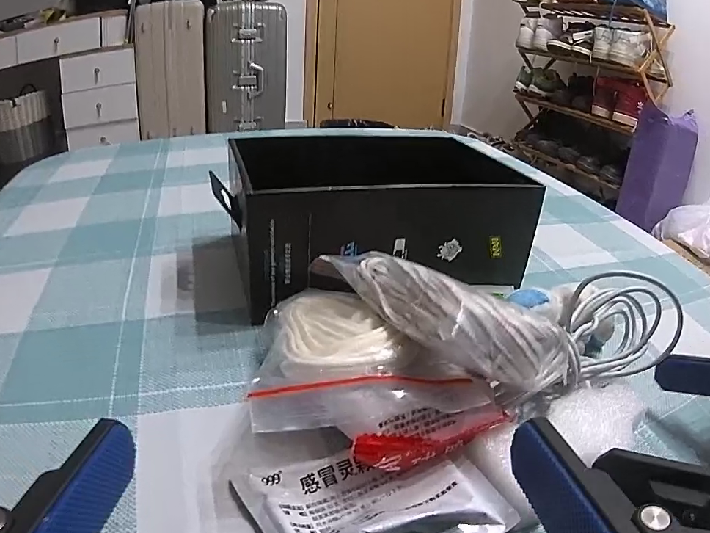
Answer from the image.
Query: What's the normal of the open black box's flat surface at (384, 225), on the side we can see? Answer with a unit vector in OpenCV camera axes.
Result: x=0.32, y=0.46, z=-0.83
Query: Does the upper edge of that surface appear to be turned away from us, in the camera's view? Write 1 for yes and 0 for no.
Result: 0
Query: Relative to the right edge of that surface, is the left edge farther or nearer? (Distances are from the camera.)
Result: Nearer.
